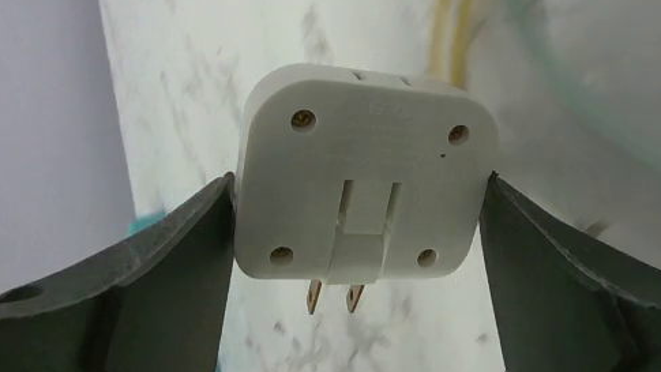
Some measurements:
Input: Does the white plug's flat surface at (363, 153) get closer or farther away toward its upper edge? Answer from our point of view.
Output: Closer
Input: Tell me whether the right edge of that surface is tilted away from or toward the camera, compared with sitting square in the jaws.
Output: Away
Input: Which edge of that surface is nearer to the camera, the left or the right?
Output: Left
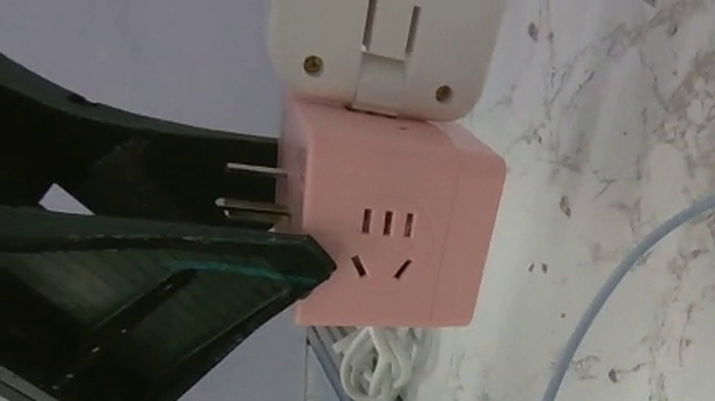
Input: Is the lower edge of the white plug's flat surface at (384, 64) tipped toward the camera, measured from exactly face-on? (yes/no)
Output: No
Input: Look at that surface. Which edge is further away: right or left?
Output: Right
